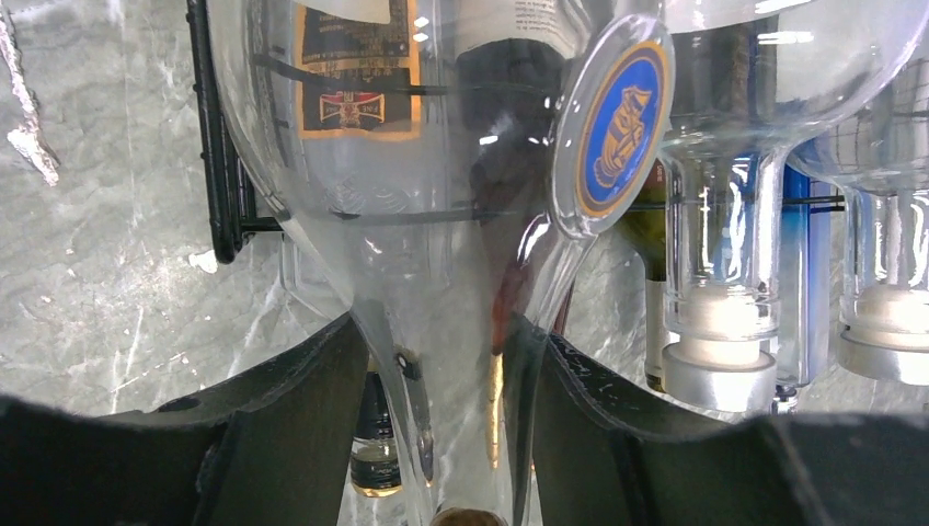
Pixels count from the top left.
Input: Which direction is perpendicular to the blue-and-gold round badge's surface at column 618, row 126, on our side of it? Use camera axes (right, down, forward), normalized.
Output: x=0.30, y=0.29, z=-0.91
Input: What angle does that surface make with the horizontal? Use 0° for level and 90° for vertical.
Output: 13°
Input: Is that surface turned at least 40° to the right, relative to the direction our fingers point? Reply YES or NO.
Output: NO
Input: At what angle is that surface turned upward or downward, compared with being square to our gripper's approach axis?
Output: 33° up
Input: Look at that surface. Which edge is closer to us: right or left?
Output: Left
